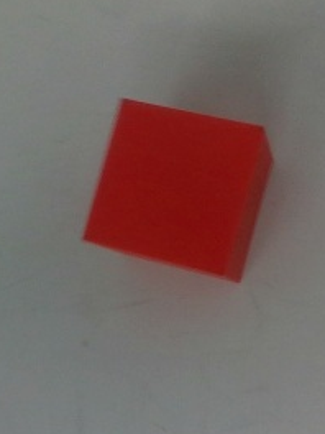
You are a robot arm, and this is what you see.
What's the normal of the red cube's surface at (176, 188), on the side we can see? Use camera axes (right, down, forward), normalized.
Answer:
(-0.19, -0.13, -0.97)
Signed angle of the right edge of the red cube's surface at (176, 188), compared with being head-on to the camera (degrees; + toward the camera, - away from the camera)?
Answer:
10
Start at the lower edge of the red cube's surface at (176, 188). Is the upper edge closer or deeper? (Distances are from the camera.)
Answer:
Deeper
